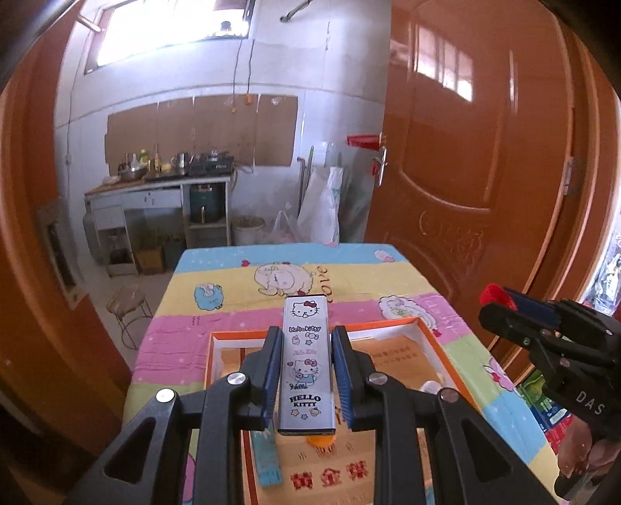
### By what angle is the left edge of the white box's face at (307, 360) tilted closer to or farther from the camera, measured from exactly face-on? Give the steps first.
Normal (right, down, forward): x=-0.04, y=-0.77, z=-0.63
Result: 3° farther.

